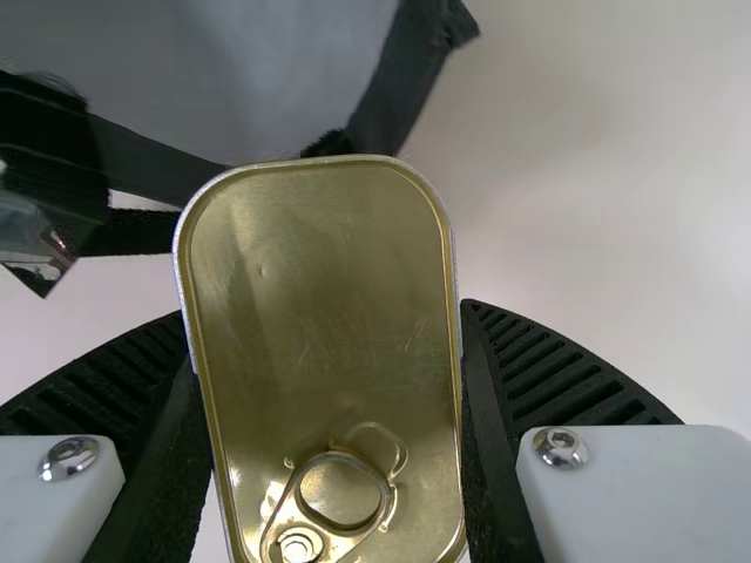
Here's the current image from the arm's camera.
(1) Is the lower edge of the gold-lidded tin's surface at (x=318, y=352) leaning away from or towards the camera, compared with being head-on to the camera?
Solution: away
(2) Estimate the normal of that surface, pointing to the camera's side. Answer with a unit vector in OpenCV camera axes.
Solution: [0.09, 0.07, -0.99]
